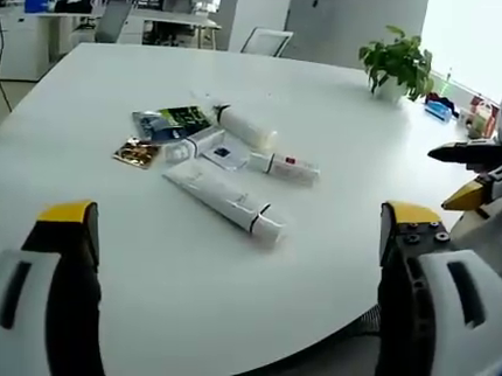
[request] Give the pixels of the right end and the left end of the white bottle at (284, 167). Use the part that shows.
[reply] (318, 176) and (250, 158)
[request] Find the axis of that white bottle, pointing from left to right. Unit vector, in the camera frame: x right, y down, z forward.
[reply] [0.95, 0.30, -0.04]
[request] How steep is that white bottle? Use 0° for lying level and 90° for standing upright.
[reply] 0°
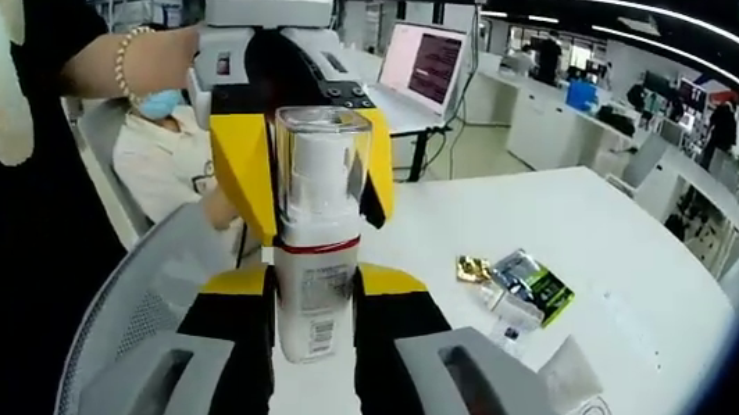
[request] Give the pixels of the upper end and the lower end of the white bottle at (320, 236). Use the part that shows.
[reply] (331, 106) and (308, 363)
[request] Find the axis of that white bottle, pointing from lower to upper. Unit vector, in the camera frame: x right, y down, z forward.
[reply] [0.13, -0.89, -0.44]
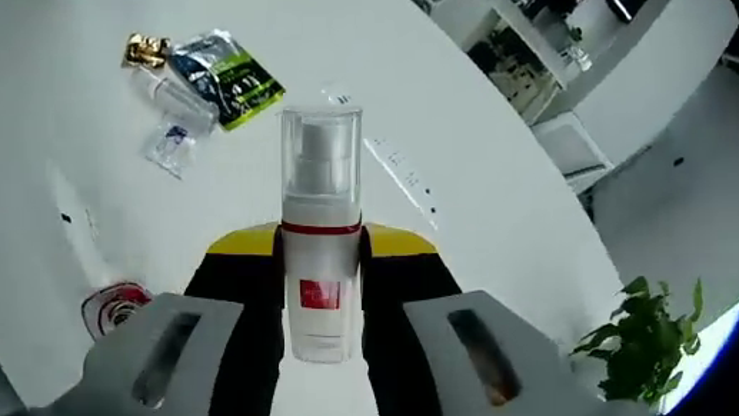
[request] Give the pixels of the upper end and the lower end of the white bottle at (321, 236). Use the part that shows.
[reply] (322, 107) and (320, 362)
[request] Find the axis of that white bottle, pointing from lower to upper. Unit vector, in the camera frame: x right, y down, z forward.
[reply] [0.04, -0.91, -0.41]
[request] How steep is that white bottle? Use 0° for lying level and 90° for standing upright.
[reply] 41°
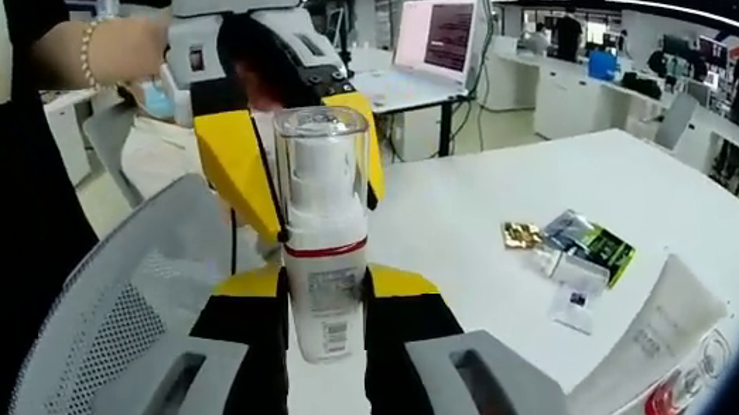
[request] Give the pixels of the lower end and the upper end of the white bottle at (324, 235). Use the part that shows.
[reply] (329, 361) and (320, 107)
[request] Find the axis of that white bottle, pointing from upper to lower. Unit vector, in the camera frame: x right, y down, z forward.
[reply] [-0.01, 0.93, 0.38]
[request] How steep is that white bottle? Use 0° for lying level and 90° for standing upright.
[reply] 78°
